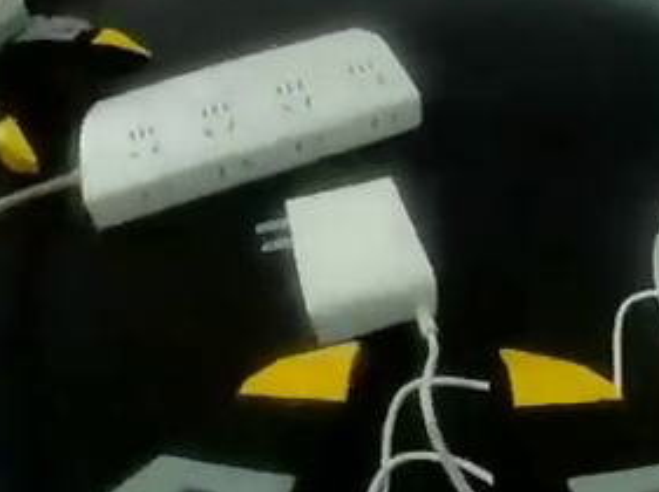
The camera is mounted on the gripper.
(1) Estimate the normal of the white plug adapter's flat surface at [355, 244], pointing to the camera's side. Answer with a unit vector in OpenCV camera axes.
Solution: (-0.15, -0.61, -0.78)
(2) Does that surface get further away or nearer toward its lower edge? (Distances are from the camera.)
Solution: Nearer.
